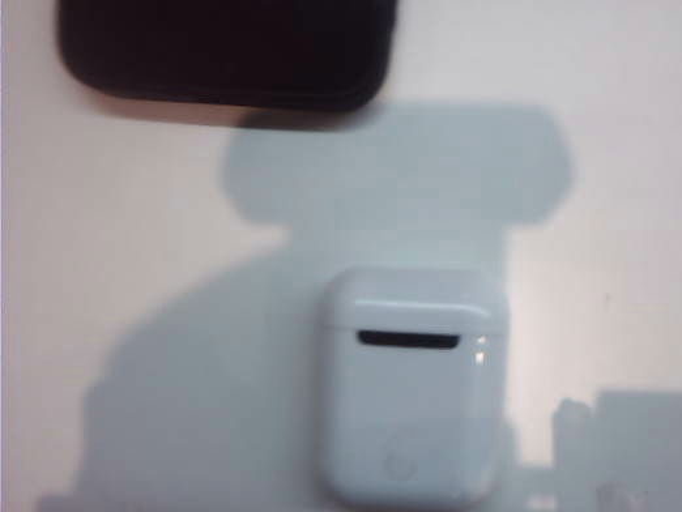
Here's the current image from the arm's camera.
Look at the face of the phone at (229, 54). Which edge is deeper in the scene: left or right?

left

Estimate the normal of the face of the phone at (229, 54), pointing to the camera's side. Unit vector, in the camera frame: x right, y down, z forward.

(-0.23, -0.04, -0.97)

